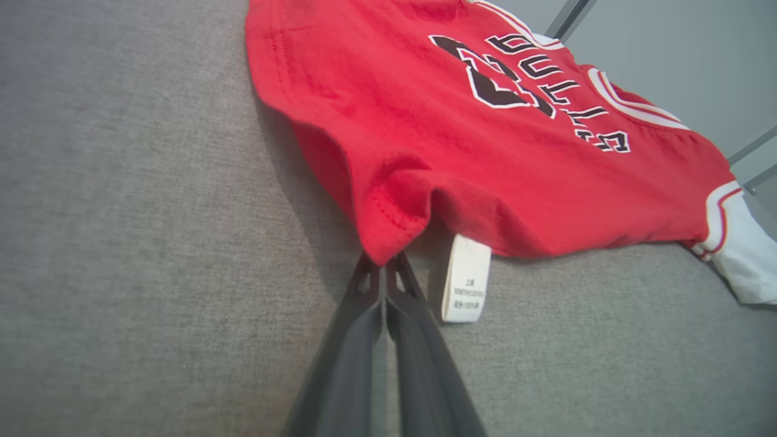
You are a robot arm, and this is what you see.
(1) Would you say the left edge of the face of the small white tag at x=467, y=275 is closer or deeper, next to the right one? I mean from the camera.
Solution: Closer
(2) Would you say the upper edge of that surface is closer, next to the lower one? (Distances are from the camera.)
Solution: No
